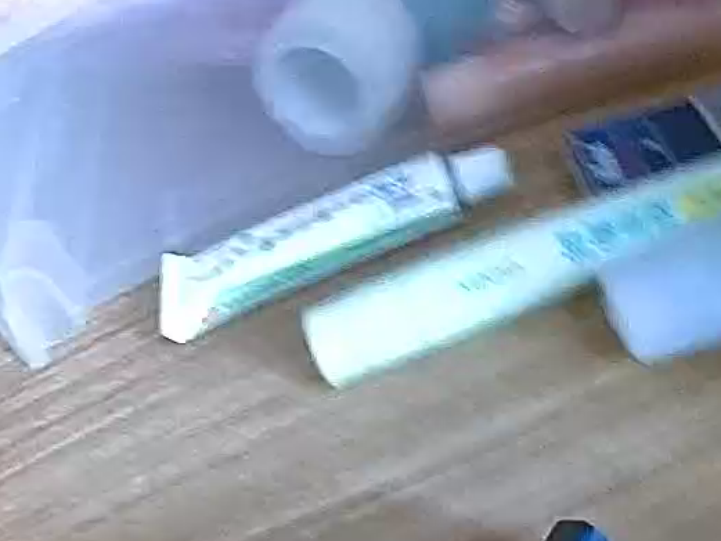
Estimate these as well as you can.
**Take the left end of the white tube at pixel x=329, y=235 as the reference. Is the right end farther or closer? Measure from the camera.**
Closer.

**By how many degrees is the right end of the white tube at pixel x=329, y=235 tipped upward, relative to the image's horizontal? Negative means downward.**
24

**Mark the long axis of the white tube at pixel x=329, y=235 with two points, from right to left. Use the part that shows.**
x=510, y=161 and x=155, y=319

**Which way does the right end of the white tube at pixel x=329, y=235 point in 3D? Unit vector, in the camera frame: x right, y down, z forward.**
(0.92, -0.37, -0.12)

